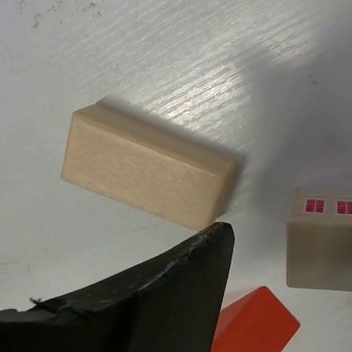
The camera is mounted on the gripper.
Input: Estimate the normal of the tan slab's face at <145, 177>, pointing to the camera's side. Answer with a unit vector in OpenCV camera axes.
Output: [-0.33, 0.37, -0.87]
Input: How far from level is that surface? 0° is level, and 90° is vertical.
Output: 1 degree.
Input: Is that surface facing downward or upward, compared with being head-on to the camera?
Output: Down.
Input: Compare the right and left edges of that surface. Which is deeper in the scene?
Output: Left.
